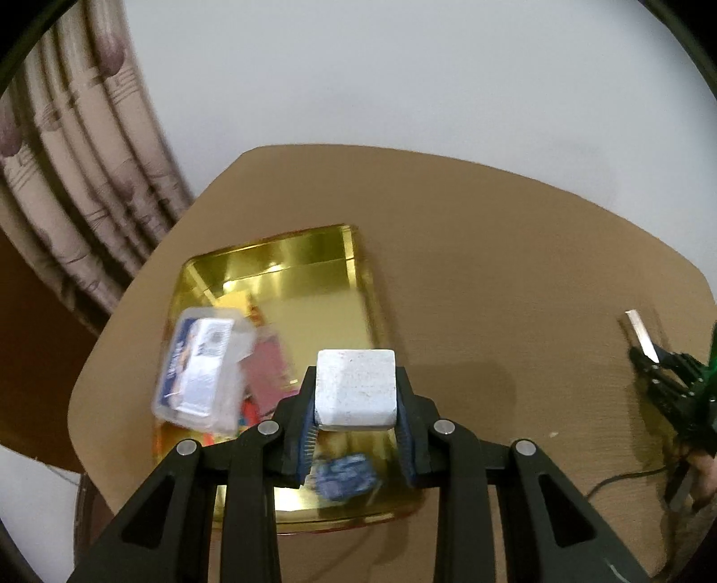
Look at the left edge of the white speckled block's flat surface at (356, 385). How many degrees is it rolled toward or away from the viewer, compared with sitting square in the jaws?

3 degrees away.

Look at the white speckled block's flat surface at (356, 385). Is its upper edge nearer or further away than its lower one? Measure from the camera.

Further away.

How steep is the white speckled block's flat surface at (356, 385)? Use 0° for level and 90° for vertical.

0 degrees.

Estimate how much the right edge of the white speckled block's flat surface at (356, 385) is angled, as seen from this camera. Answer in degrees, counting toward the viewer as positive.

2

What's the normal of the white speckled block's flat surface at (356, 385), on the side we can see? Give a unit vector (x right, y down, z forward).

x=-0.03, y=-0.57, z=-0.82

